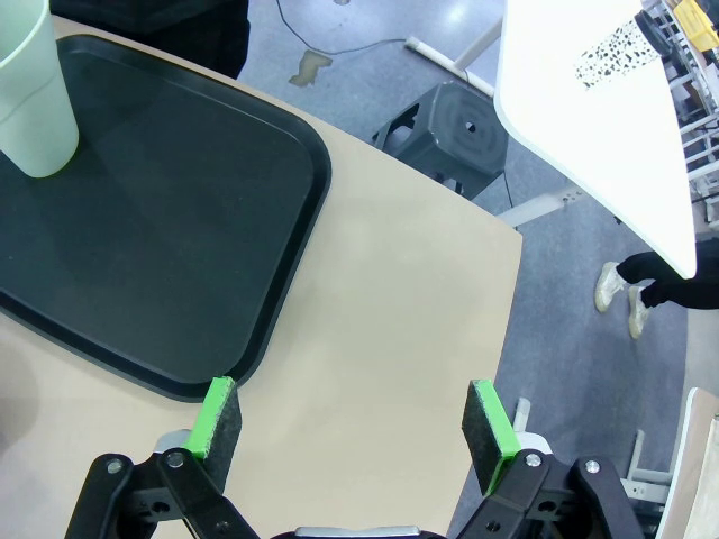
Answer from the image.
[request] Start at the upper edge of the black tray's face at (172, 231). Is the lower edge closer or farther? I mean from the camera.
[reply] closer
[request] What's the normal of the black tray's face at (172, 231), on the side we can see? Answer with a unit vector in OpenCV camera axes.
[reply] (0.36, -0.19, -0.91)
